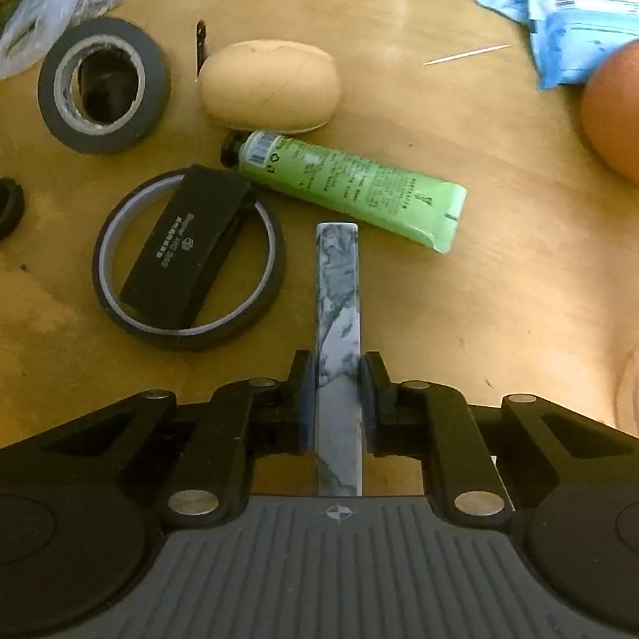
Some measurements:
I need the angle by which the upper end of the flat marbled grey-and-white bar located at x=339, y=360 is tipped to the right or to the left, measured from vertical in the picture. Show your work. Ends: upper x=340, y=222; lower x=338, y=496
Result: 0°
